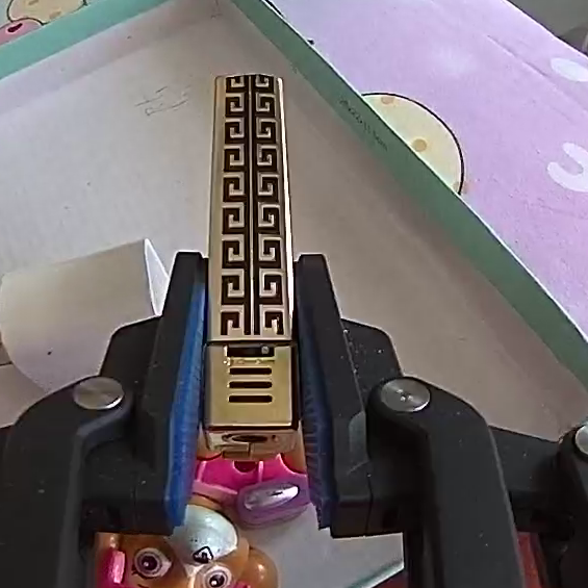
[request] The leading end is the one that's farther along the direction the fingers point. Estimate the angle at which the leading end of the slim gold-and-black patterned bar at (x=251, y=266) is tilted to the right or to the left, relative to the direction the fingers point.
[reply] To the right by 2°.
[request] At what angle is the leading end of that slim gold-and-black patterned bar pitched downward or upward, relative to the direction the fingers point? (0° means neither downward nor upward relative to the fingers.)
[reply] Upward by 35°.
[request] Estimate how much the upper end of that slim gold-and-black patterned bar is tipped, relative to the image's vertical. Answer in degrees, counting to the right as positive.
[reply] 1
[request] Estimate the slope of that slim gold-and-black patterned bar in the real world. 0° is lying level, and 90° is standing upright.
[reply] 7°.
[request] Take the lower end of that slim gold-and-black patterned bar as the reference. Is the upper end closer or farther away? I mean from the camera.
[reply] Farther away.
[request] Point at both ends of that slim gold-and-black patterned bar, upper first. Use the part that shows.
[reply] (x=254, y=73) and (x=247, y=458)
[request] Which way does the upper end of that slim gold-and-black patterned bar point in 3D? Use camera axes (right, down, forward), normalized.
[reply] x=-0.02, y=-0.92, z=0.39
